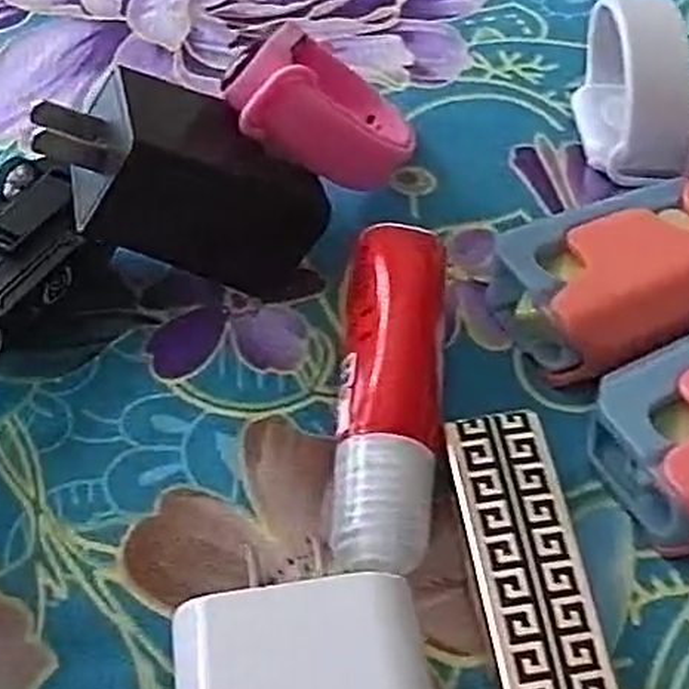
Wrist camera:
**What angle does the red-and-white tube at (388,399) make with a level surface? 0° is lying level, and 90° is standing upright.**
11°

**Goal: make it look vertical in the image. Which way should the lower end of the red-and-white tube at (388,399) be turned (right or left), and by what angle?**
Turn it 4° right

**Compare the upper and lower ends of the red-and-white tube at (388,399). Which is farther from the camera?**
Upper

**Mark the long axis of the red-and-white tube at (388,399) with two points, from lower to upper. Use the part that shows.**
(377,573) and (399,225)

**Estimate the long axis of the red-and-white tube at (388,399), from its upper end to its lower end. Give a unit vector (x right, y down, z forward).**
x=-0.08, y=0.88, z=-0.48

